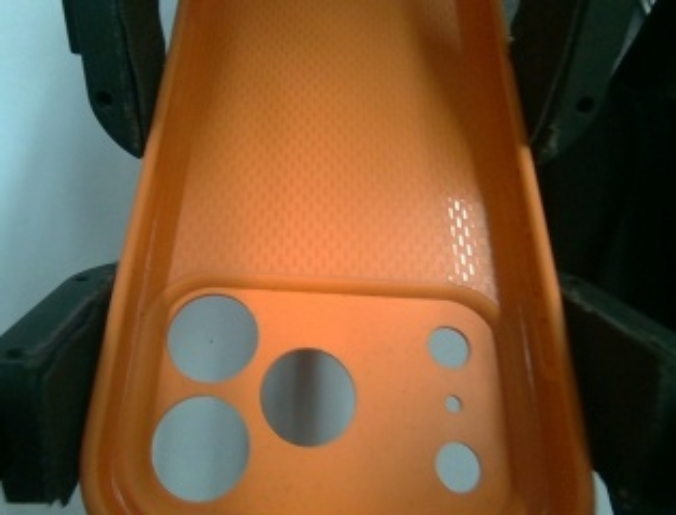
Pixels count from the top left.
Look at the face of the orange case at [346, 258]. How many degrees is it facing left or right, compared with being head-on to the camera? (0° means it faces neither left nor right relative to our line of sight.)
8 degrees right
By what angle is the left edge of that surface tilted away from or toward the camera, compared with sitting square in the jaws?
1 degree away from the camera
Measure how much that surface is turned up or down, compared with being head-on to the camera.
23 degrees up
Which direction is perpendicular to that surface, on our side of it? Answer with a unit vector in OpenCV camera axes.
x=0.11, y=-0.39, z=-0.92
